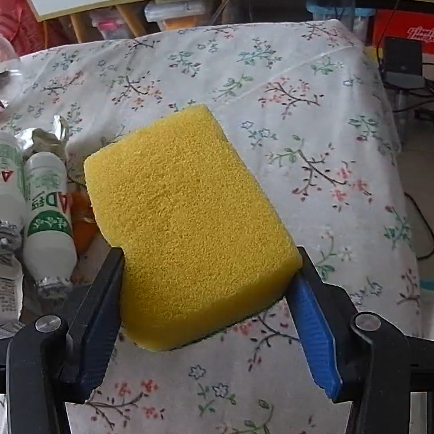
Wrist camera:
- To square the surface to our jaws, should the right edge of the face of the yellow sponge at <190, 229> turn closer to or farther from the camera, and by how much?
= turn it 12 deg farther from the camera
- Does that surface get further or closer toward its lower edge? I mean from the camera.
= closer
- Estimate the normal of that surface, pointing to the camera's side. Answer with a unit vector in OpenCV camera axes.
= x=-0.18, y=-0.54, z=-0.82
